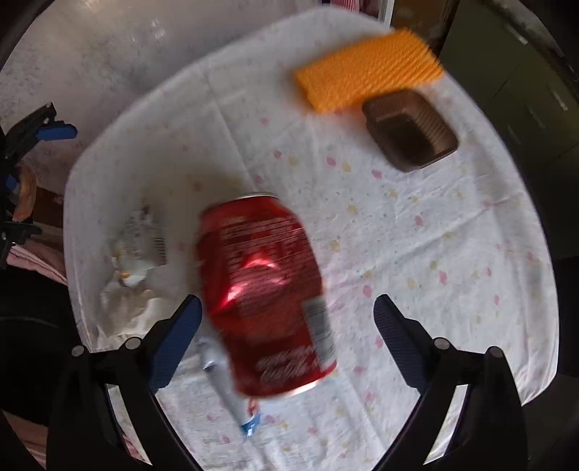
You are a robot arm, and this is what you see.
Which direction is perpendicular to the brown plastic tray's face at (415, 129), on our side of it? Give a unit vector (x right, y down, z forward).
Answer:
(-0.23, -0.12, -0.96)
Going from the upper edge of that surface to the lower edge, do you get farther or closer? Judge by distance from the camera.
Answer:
closer
